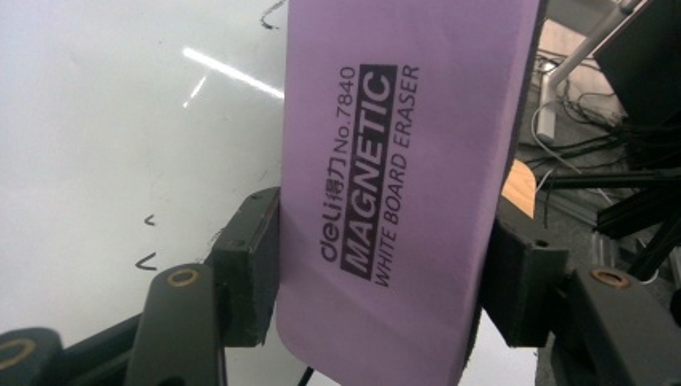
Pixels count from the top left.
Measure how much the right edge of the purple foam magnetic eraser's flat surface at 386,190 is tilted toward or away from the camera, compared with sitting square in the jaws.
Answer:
Toward the camera by 26 degrees
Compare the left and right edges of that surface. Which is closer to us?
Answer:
The right edge
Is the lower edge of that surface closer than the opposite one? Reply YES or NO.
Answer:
NO
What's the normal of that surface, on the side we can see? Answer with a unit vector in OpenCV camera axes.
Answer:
x=-0.44, y=0.20, z=-0.88
